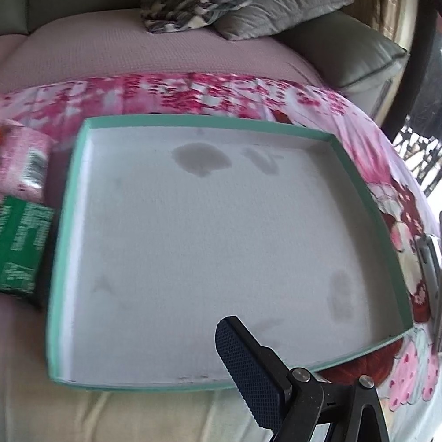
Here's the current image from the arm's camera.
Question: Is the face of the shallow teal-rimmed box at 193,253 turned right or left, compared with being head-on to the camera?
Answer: right

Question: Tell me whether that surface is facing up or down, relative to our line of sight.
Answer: up

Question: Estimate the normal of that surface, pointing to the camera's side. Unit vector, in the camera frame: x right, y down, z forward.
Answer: (0.25, -0.56, -0.79)

